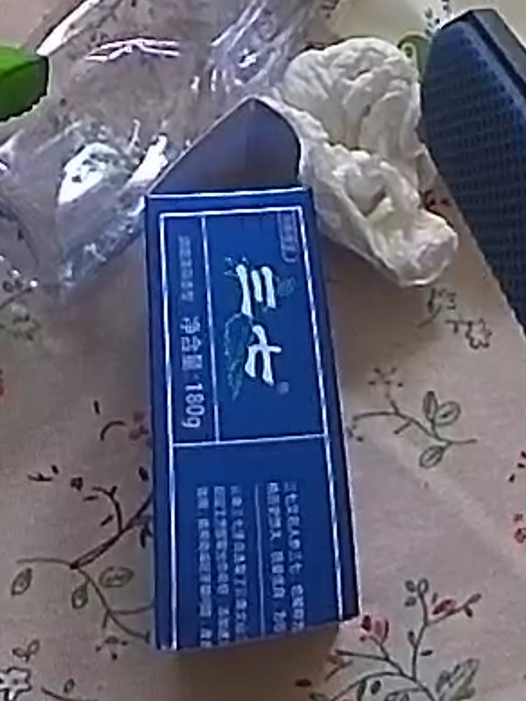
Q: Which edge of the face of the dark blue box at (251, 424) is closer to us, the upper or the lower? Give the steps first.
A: Normal (right, down, forward): x=0.18, y=-0.37, z=-0.91
Result: Lower
